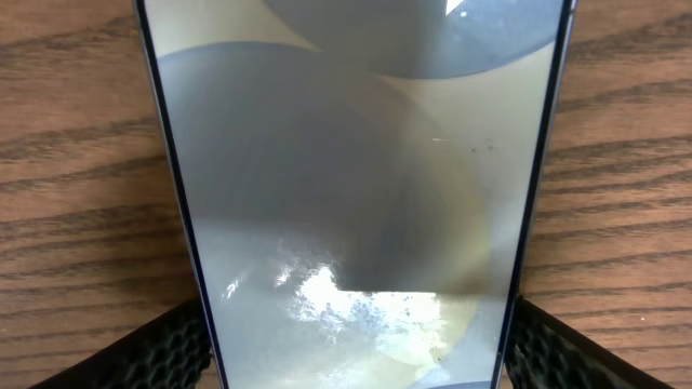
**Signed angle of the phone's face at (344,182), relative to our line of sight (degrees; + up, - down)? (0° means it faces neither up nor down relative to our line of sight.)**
-20

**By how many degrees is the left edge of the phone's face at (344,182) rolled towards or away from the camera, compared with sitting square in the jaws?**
0°

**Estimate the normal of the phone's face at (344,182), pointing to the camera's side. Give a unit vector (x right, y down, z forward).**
[-0.01, 0.37, -0.93]

